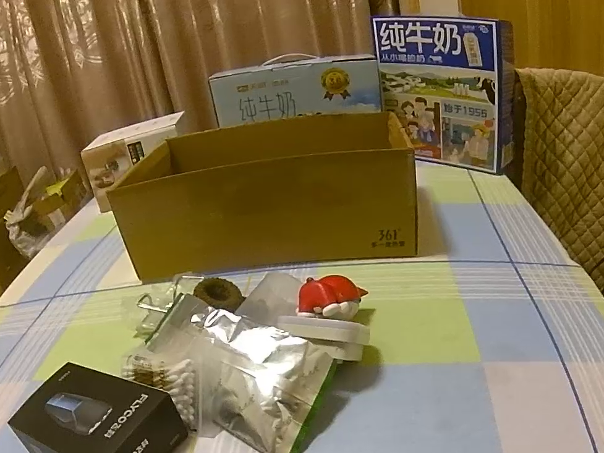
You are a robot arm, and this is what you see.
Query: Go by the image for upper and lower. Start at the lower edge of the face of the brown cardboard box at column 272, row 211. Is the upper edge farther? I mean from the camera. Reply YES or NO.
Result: NO
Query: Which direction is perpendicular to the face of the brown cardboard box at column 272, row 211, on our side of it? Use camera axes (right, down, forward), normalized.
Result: (-0.06, 0.44, -0.90)
